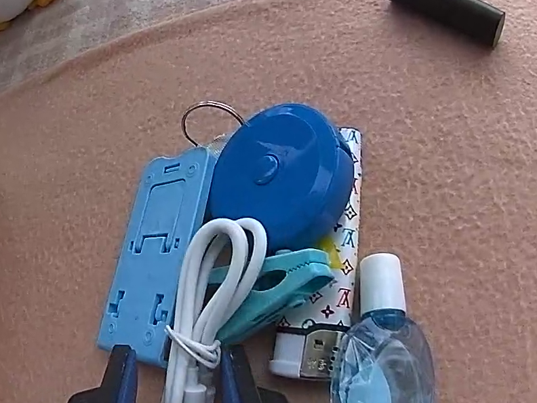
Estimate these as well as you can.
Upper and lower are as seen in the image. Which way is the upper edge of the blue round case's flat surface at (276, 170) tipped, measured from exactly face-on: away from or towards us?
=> away from us
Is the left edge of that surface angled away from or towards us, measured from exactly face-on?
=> away from us
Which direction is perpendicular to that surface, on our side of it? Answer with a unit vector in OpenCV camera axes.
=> [-0.52, -0.34, -0.78]
